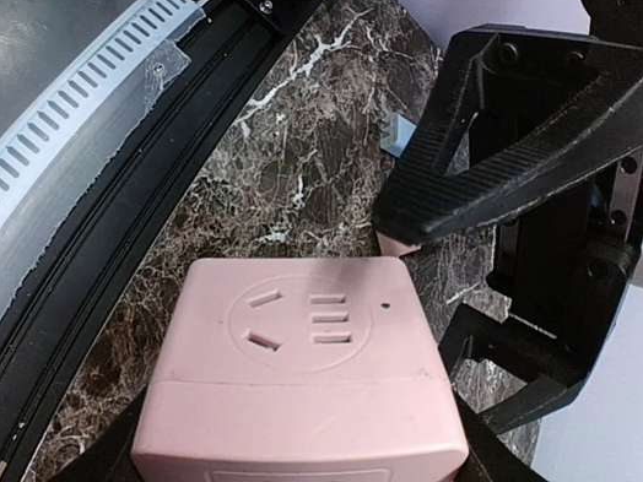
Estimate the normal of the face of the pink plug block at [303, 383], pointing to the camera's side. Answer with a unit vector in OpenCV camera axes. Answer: [0.01, -0.84, -0.55]
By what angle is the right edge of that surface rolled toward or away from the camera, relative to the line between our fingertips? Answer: 0°
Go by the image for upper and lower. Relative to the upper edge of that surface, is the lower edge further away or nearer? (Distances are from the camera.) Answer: nearer
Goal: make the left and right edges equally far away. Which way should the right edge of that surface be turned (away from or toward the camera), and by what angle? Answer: turn it 1° away from the camera
